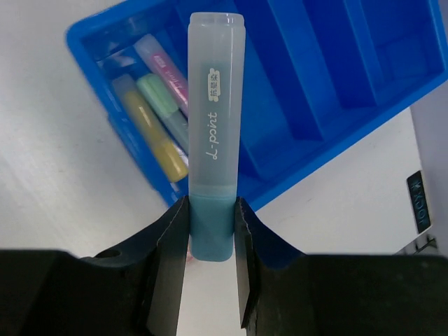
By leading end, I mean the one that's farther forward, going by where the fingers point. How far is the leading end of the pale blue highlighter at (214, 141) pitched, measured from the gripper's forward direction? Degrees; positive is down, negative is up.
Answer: -57
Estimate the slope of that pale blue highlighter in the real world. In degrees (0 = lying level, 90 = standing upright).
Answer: 7 degrees
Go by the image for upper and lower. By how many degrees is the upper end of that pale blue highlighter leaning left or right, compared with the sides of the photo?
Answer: right by 2 degrees
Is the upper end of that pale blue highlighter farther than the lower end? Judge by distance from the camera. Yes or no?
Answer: no
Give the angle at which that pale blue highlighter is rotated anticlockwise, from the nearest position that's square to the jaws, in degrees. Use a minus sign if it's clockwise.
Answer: -2
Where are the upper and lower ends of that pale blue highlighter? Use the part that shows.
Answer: (218, 12) and (210, 260)
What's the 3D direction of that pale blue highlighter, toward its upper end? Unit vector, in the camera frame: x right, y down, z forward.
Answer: (0.04, -0.96, -0.29)
